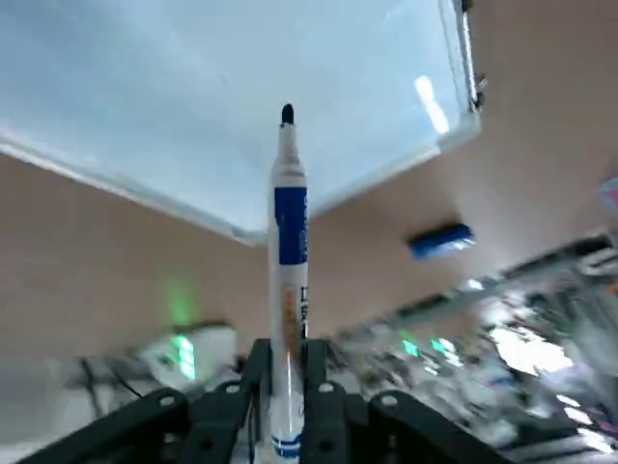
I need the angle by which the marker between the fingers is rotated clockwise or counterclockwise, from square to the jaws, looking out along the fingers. Clockwise by 1°.
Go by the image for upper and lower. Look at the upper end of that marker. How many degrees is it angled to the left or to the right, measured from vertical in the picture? To the right by 1°.
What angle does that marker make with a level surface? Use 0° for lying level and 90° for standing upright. 57°.
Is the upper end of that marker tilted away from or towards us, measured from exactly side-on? Towards us.
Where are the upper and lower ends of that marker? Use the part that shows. 289,104 and 285,461
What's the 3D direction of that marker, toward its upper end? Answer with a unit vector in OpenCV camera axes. [0.02, -1.00, -0.10]
